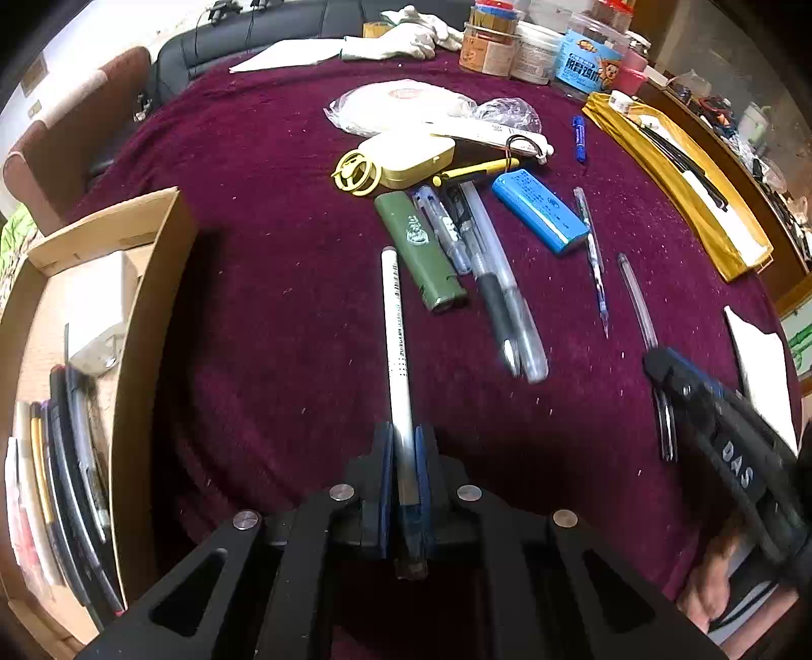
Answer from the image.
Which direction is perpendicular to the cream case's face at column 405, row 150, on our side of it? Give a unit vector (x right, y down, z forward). [0.08, -0.37, -0.92]
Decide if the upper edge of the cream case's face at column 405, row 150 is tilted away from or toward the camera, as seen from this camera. Away from the camera
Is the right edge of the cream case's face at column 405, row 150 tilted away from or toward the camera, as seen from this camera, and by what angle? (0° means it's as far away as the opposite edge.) Away from the camera by 7°
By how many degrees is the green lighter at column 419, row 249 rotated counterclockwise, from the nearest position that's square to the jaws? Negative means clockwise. 25
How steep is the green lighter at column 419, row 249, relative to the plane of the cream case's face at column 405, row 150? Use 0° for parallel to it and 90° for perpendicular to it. 2°
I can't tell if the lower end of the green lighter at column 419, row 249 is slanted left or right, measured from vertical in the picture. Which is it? Right
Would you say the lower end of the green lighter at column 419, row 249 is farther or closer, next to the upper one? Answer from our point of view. Closer
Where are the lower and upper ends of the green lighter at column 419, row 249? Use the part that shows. column 450, row 309 and column 387, row 190
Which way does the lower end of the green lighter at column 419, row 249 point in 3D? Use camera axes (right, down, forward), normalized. [0.37, 0.86, -0.35]
